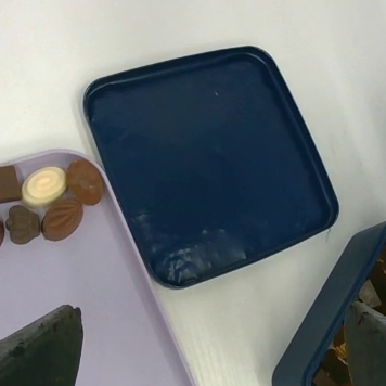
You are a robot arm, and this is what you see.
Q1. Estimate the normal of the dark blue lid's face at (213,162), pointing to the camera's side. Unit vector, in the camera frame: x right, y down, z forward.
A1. (0.27, -0.32, -0.91)

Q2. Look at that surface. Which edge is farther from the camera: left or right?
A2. right

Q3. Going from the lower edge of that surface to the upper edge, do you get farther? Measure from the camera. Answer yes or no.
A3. yes

